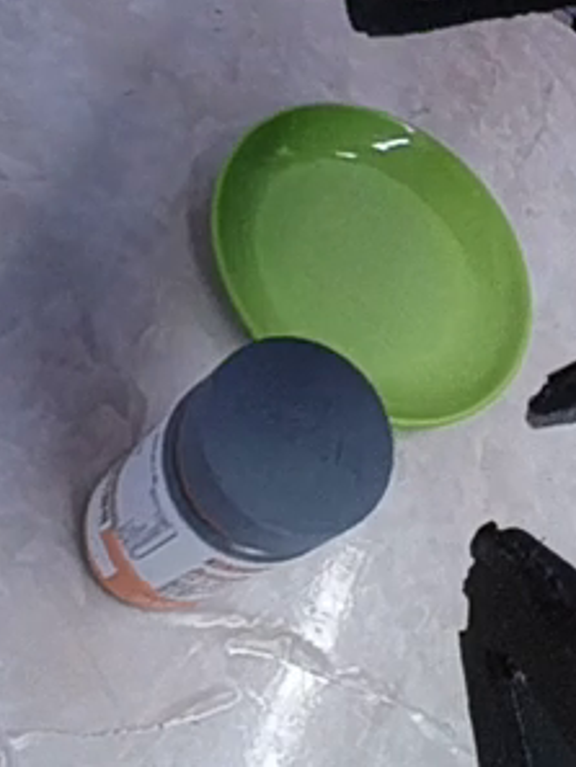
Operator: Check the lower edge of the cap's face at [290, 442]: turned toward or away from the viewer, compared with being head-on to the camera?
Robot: Toward
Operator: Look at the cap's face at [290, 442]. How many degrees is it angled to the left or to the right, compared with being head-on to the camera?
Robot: 27 degrees right
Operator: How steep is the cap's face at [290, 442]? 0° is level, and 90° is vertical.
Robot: 1 degree
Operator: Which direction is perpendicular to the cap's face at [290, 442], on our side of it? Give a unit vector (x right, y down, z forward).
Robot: (0.43, -0.35, -0.83)
